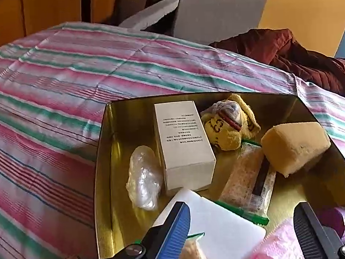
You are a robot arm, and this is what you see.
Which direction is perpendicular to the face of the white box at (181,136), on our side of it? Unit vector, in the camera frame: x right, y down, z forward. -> x=0.02, y=-0.71, z=-0.70
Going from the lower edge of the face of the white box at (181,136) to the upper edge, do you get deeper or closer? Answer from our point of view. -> Deeper.
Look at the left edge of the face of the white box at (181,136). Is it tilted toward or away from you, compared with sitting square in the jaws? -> Toward me.
